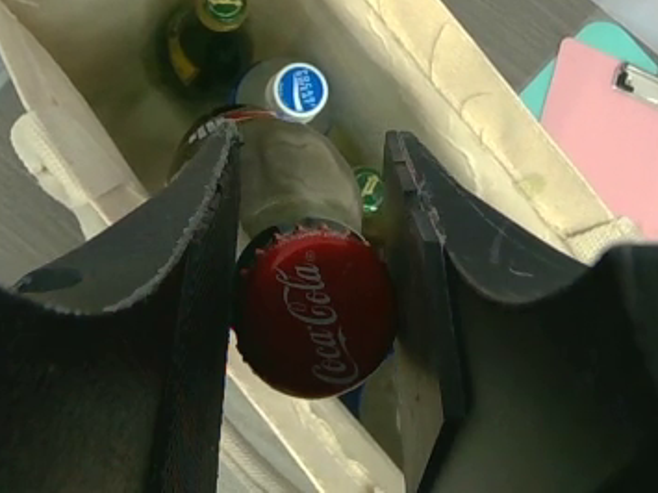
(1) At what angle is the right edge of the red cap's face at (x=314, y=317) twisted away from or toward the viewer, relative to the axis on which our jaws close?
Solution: away by 2°
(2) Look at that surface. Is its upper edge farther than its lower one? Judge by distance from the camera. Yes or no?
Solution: no
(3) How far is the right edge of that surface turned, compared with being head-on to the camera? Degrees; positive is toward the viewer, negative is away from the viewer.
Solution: -1
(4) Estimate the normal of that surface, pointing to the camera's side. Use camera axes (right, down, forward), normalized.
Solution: x=0.04, y=0.23, z=-0.97
